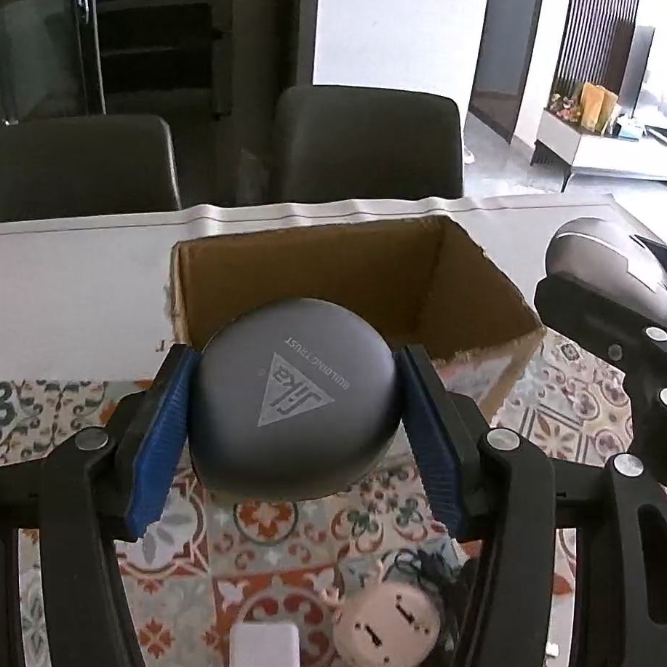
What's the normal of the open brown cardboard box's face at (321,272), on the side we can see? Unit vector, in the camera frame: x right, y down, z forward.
x=0.26, y=0.69, z=-0.67
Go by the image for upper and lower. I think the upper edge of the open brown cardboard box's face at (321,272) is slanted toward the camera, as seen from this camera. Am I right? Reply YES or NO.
YES
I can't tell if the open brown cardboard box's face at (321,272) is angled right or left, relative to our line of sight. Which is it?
Right.
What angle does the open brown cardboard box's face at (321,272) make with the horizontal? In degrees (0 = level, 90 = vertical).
87°.
